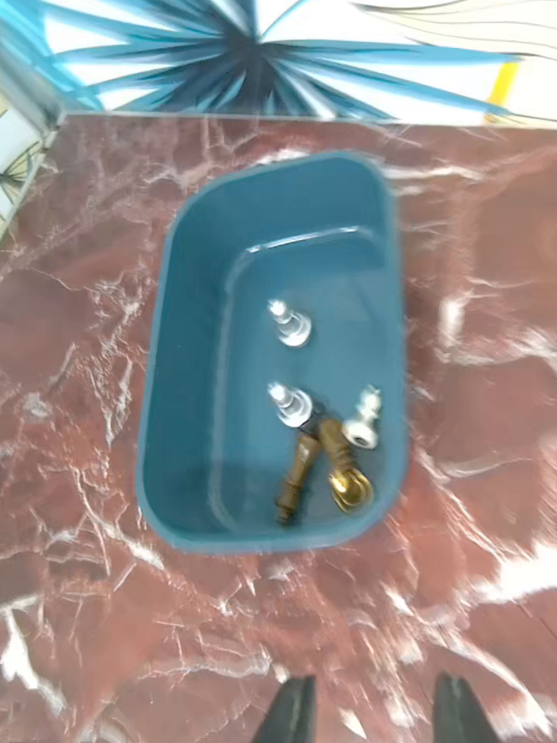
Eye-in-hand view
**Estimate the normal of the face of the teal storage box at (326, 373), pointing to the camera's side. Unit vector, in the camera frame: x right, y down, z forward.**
[-0.40, -0.39, -0.83]

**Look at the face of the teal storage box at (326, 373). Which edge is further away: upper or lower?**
upper

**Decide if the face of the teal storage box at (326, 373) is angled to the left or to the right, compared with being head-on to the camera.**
left

